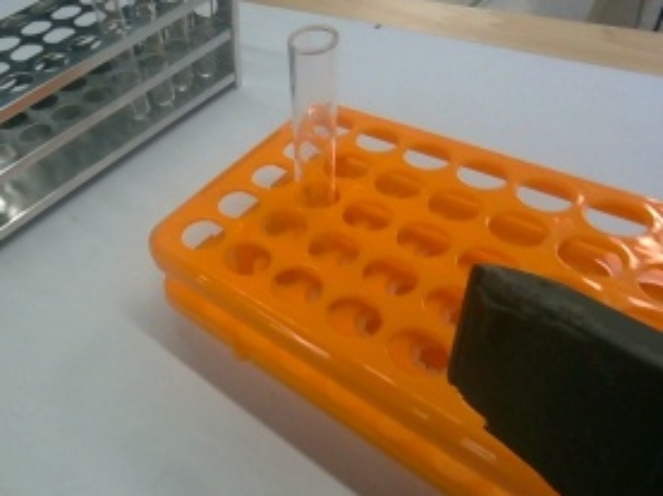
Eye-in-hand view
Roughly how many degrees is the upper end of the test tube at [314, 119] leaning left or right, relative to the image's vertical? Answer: 0°.
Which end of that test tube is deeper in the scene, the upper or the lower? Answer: The lower end.
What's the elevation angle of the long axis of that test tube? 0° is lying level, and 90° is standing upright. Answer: 83°.
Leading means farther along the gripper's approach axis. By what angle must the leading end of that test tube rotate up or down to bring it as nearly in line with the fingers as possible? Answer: Turn it 54° up.
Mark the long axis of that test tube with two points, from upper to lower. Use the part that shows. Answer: [314, 25] and [315, 205]
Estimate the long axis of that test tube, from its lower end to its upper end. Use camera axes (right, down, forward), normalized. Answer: (0.02, -0.62, -0.78)
